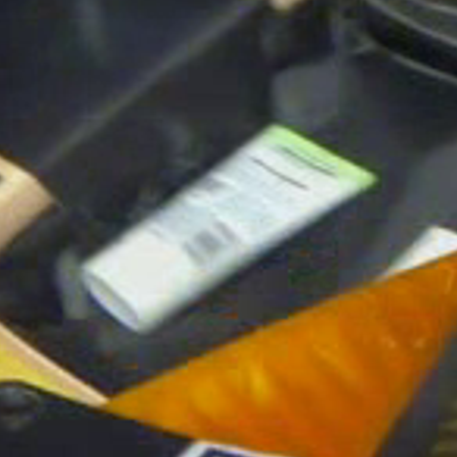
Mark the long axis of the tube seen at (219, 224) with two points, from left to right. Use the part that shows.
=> (100, 306) and (342, 140)
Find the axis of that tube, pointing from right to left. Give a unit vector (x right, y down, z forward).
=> [-0.71, 0.56, -0.43]
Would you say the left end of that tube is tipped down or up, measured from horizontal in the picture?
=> Down
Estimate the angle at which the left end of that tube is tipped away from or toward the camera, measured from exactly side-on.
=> Toward by 26 degrees
